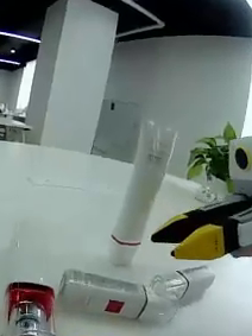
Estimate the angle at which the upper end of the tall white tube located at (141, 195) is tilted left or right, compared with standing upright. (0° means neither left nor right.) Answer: 1 degree right
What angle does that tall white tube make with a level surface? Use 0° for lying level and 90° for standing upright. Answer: 88 degrees
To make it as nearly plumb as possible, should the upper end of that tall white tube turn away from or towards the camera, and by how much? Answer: turn it 2 degrees towards the camera
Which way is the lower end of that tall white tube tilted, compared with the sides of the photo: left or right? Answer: left
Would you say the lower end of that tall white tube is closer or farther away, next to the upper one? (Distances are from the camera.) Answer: farther away
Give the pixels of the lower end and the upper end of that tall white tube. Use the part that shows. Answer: (113, 264) and (162, 124)
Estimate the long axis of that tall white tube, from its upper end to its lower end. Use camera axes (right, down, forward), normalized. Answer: [-0.31, 0.95, 0.10]
